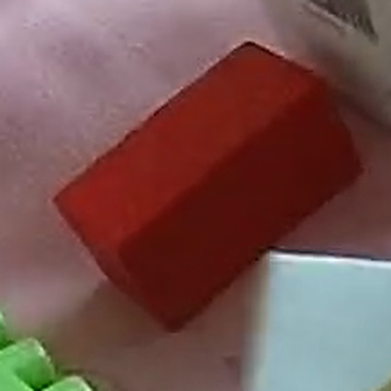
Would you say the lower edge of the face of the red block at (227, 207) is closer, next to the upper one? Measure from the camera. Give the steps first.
Normal (right, down, forward): x=0.45, y=0.30, z=-0.84
Result: No.
